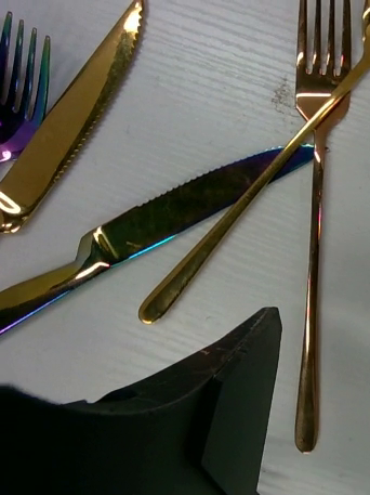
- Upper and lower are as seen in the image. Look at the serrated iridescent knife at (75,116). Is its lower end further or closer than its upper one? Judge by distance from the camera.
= further
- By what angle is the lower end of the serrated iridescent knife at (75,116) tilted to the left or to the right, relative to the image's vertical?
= to the left by 32 degrees
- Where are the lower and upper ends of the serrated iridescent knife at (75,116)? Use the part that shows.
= (3,233) and (146,2)
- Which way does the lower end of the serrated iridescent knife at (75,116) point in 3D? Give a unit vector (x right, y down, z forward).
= [-0.52, 0.81, 0.29]
